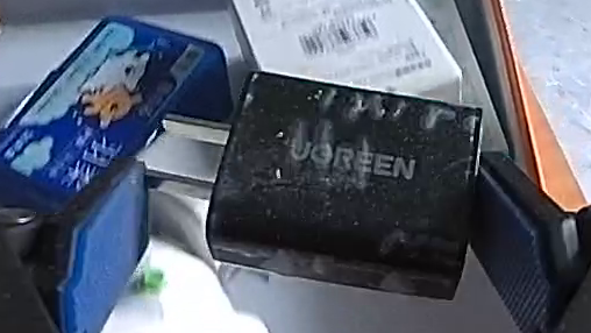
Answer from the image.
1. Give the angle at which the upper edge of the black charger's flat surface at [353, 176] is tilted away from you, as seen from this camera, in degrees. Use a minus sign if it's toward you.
30
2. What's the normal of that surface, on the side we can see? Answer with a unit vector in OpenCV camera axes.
[-0.03, -0.50, -0.86]
